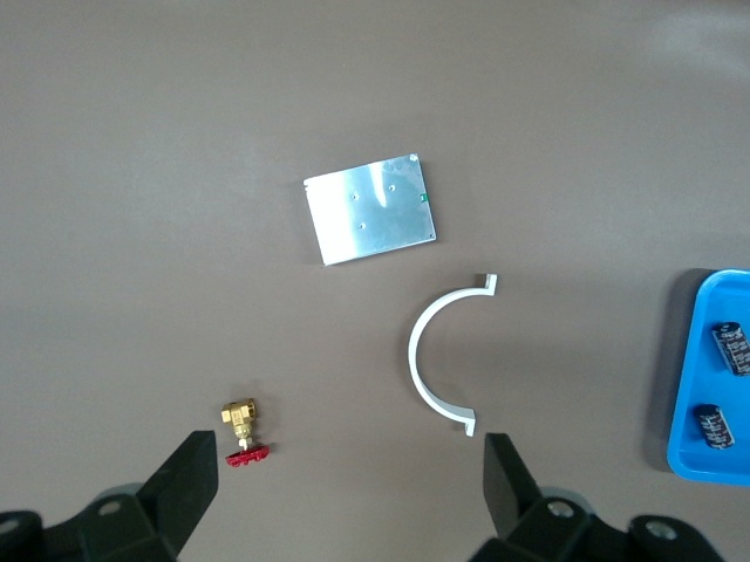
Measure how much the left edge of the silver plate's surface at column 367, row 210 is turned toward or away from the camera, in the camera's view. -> 0°.
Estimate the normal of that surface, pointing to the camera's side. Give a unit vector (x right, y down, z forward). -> (0.01, 0.11, -0.99)
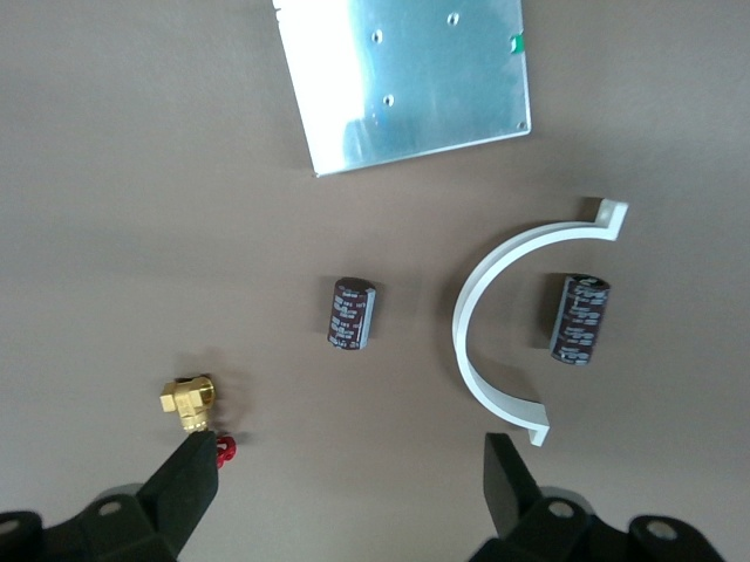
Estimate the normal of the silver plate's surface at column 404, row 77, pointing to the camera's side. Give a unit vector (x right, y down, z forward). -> (-0.02, 0.37, -0.93)
